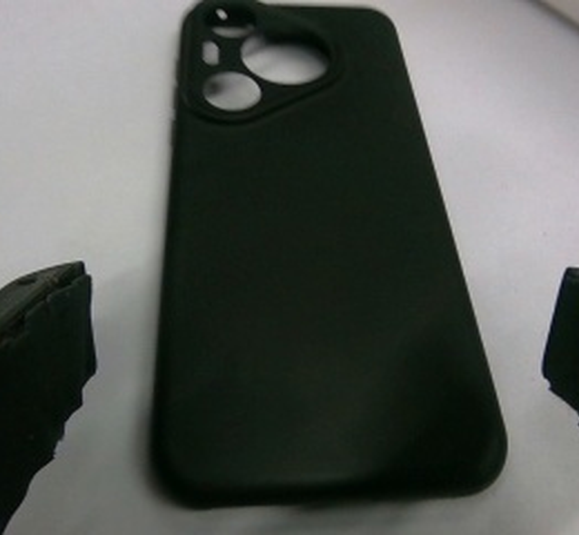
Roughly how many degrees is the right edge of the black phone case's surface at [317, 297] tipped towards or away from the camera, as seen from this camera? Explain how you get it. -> Normal (right, down, forward): [0.09, -0.49, -0.87]
Result: away from the camera by 9 degrees
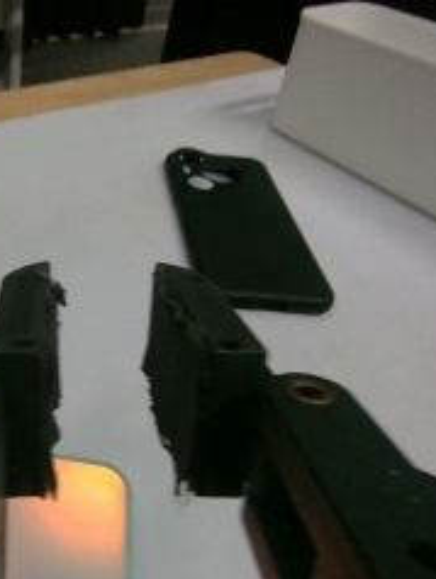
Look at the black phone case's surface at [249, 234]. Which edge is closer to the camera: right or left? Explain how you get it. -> Normal (right, down, forward): [0.28, -0.73, -0.63]
Result: the left edge
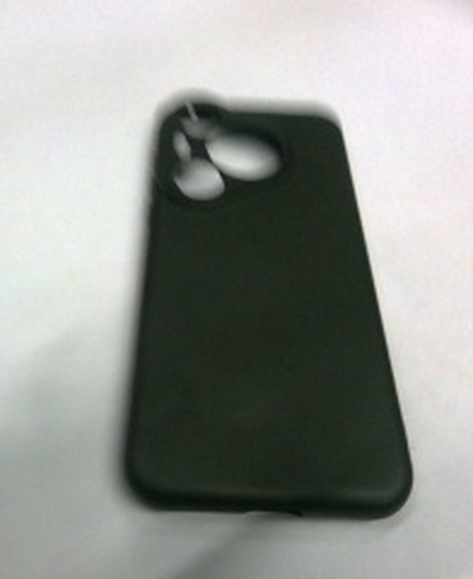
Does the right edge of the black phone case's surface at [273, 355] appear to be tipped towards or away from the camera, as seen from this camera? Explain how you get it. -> Normal (right, down, forward): [0.11, -0.58, -0.81]
Result: away from the camera
